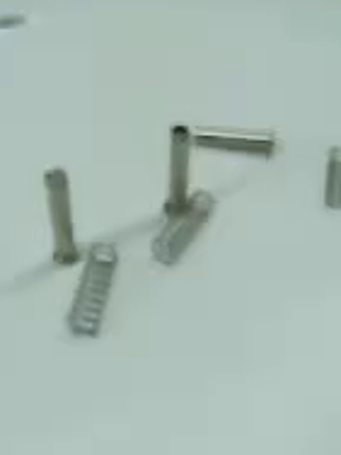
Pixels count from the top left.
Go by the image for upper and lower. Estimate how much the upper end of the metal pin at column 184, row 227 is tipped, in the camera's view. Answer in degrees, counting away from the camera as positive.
44
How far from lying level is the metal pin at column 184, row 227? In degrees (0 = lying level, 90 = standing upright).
4 degrees
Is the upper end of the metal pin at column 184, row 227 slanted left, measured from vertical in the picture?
no
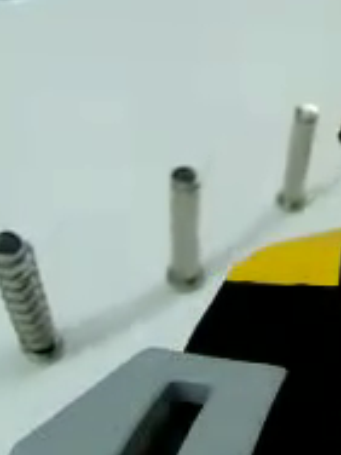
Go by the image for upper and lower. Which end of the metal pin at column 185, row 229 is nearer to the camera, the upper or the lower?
upper
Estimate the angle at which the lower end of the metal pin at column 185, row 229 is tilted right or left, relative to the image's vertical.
1 degree right
